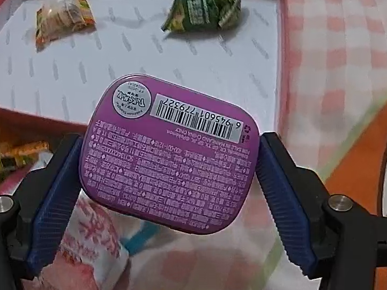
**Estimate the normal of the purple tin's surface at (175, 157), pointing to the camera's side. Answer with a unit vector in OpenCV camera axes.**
(0.17, -0.11, -0.98)

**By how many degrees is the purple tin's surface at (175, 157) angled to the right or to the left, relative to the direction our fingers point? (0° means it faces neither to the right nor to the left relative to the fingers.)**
8 degrees right.

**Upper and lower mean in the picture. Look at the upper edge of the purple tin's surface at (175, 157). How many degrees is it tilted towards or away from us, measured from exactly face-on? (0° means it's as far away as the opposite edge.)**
4 degrees away.

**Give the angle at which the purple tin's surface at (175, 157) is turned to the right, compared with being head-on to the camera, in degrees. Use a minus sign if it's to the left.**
6

